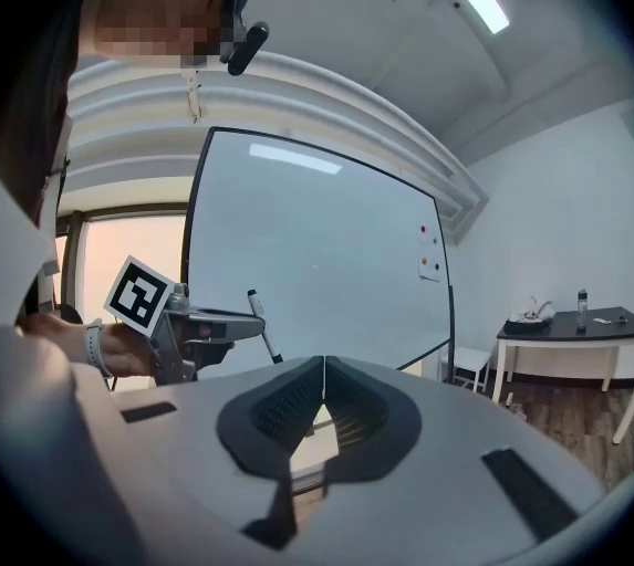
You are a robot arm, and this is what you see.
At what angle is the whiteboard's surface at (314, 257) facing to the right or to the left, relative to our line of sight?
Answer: right by 23°
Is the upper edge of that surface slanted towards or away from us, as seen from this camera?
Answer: away
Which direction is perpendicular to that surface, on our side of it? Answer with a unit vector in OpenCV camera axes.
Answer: [0.40, -0.08, -0.91]
